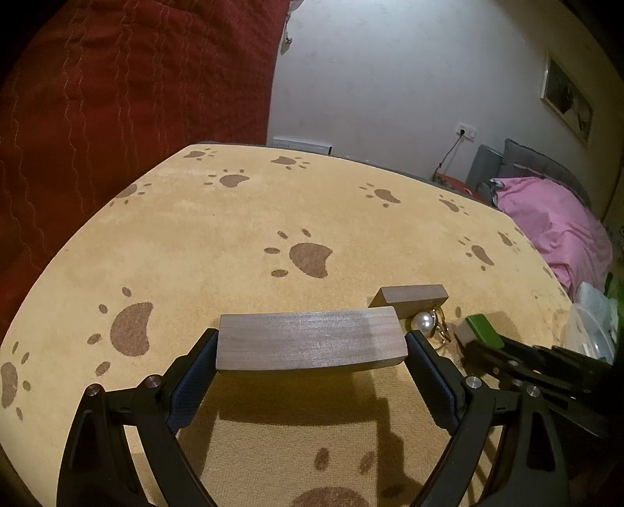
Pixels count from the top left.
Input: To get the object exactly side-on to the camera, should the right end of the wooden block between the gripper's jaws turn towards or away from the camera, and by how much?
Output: Turn it 5° towards the camera.
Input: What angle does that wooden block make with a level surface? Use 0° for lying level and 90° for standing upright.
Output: 6°.
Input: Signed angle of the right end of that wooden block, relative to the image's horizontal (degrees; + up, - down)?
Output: 3
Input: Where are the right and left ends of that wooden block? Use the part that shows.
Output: (405, 333) and (215, 342)
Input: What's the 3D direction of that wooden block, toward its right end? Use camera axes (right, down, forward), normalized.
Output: (1.00, -0.02, 0.10)
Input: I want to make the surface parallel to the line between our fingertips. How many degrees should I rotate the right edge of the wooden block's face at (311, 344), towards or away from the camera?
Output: Turn it 2° towards the camera.
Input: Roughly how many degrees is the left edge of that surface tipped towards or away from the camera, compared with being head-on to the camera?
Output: 3° towards the camera.
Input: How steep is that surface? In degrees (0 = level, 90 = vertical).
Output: 8°.
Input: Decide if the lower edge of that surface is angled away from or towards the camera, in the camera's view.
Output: Towards the camera.
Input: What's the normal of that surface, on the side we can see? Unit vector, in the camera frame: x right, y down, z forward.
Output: (0.05, -0.71, -0.70)
